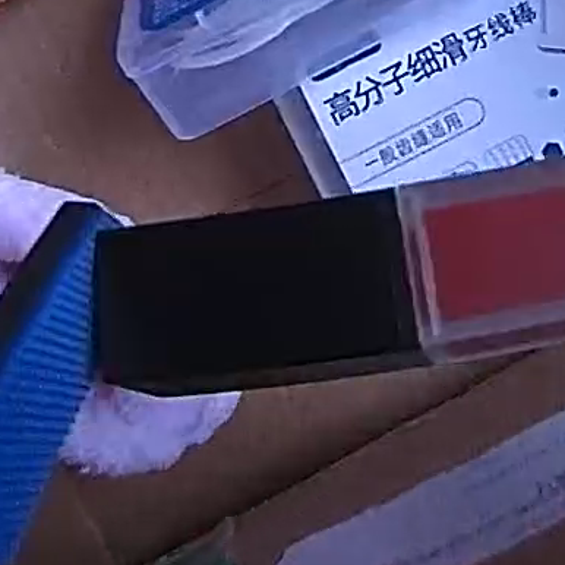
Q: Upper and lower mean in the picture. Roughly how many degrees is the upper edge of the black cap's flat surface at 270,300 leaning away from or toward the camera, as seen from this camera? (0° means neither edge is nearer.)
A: 7° away.
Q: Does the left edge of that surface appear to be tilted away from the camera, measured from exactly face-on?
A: Yes.
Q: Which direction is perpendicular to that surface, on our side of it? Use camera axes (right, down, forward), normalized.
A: x=-0.28, y=-0.14, z=-0.95
